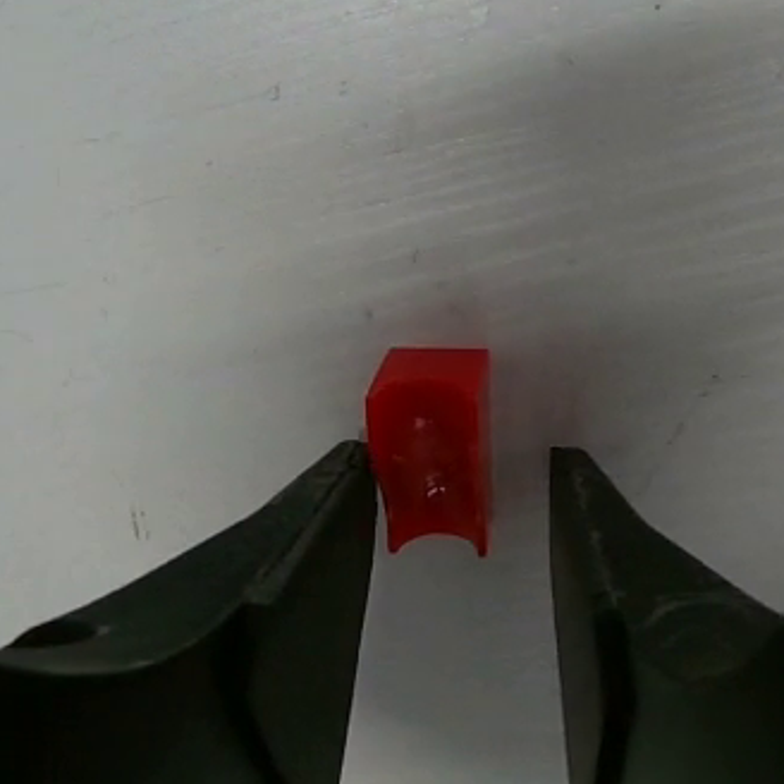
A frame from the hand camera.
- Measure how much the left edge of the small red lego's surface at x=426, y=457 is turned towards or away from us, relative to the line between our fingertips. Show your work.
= Normal (right, down, forward): (-0.16, 0.45, -0.88)
Line between the fingertips: (0.99, 0.00, -0.12)
Result: away from us by 3 degrees
